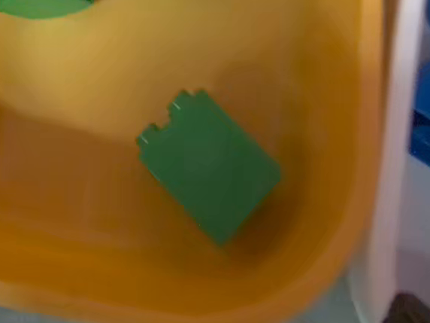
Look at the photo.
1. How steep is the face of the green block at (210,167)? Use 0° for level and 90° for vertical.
0°
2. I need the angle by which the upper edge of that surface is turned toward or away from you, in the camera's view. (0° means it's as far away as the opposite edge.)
away from me by 4°
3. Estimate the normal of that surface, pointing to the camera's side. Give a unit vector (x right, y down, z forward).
[0.04, -0.08, -1.00]
